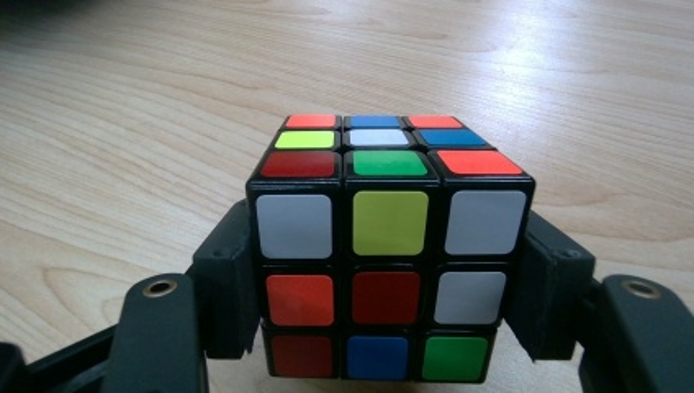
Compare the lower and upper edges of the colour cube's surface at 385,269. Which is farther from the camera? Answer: The lower edge.
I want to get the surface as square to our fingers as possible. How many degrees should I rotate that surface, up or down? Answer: Turn it 2° up.
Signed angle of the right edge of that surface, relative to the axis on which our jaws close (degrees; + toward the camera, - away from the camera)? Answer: 0
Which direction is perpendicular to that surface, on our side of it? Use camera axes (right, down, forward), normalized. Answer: x=0.01, y=0.34, z=-0.94
